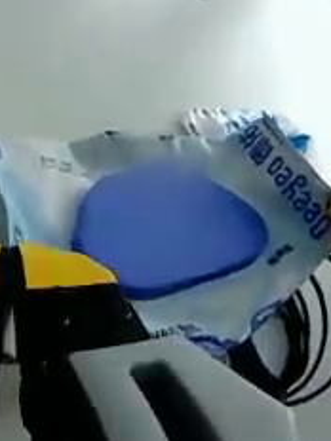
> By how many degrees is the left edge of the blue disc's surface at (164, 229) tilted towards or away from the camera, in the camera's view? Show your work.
Normal (right, down, forward): (0.46, -0.47, -0.76)
Result: towards by 31°
